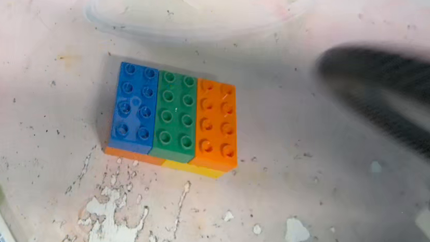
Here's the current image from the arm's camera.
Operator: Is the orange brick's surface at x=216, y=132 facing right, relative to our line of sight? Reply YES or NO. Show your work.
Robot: Normal (right, down, forward): x=0.33, y=-0.35, z=-0.87
Result: YES
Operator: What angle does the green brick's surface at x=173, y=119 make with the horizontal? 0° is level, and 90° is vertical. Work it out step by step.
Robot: Normal (right, down, forward): x=0.36, y=-0.37, z=-0.86
Up: x=0.37, y=-0.34, z=-0.87
Result: 2 degrees
